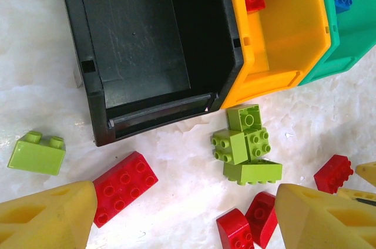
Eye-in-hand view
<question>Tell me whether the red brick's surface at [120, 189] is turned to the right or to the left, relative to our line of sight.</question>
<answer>To the right</answer>
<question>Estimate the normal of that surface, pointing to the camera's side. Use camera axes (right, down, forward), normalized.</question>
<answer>(0.48, -0.04, -0.88)</answer>
